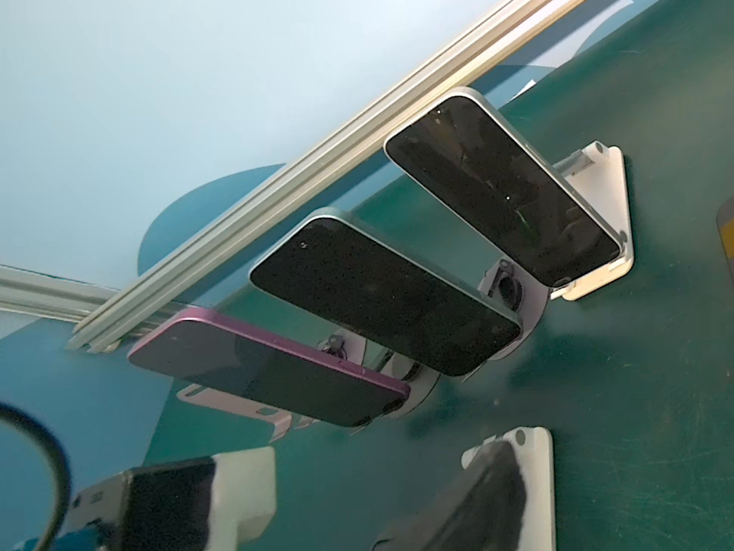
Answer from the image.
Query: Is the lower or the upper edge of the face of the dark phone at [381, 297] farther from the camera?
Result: the lower edge
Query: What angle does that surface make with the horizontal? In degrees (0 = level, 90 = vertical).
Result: 77 deg
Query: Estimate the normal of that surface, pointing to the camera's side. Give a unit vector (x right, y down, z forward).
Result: [-0.23, 0.70, -0.67]
